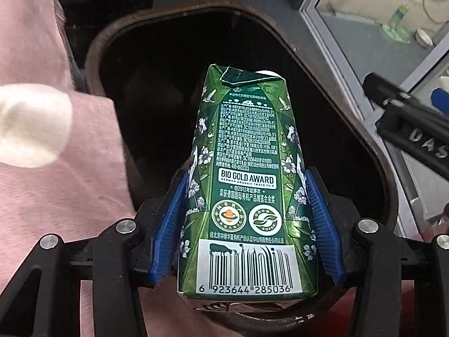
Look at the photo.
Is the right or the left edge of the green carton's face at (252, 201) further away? the right edge
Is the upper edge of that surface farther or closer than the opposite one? farther
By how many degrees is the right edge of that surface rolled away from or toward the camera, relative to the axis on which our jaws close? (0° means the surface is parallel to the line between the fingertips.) 9 degrees away from the camera
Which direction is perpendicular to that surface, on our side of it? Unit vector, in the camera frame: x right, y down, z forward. [0.10, -0.52, -0.85]
